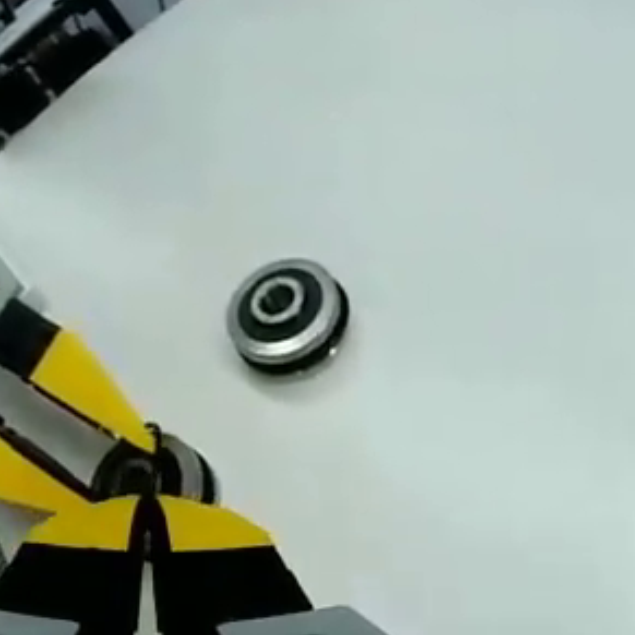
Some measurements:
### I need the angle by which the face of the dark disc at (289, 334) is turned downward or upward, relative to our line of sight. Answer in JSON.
{"direction": "up", "degrees": 28}

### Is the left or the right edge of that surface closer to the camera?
right

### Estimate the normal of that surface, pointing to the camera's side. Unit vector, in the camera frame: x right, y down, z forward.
x=-0.27, y=-0.48, z=-0.84

